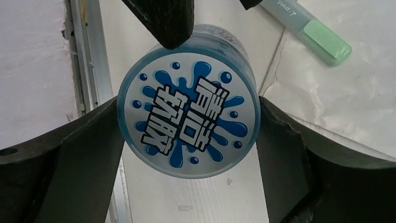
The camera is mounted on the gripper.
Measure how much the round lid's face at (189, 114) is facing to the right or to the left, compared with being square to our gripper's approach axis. 5 degrees left
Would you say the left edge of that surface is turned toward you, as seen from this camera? no
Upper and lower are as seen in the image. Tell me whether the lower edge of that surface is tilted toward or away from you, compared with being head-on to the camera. away
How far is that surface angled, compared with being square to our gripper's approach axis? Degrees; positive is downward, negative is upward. -33
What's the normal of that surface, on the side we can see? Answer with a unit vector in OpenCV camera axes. (-0.10, 0.44, -0.89)
